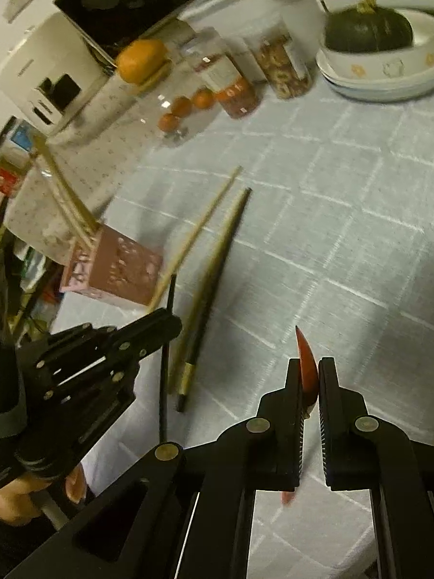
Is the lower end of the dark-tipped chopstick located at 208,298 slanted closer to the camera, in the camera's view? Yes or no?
yes
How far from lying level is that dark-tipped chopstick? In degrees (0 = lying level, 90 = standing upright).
1 degree
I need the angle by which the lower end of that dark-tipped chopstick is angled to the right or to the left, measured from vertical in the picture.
left by 17 degrees
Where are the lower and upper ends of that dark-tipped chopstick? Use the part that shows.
180,411 and 246,187
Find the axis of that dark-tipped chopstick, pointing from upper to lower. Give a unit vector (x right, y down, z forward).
x=-0.29, y=0.94, z=-0.18
